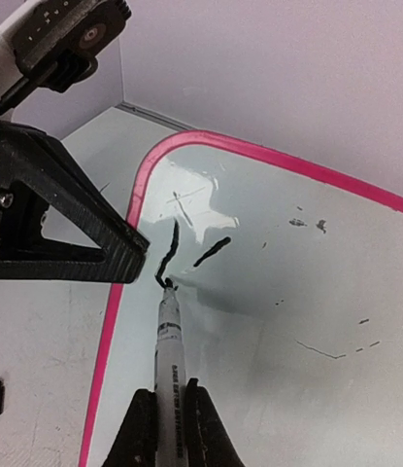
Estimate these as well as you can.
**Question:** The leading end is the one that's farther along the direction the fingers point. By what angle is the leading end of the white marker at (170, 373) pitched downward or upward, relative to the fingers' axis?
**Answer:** up by 2°

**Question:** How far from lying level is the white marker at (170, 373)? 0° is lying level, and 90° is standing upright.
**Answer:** 24°

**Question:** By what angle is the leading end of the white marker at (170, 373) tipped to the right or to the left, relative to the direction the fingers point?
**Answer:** left by 1°

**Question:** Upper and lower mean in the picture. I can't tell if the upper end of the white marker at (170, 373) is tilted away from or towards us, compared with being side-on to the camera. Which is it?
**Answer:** away

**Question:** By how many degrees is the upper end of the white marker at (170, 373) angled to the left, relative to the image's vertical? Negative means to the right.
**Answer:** 1

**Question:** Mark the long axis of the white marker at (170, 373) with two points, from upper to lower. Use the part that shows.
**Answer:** (168, 279) and (172, 466)

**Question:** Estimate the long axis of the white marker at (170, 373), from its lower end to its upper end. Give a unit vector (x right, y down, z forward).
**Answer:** x=-0.10, y=-0.47, z=0.88

